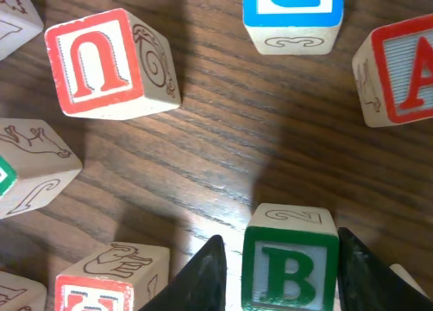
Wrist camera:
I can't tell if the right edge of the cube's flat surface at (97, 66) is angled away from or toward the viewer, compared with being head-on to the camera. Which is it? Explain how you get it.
Normal (right, down, forward): [-0.30, 0.07, -0.95]
Result: Toward the viewer
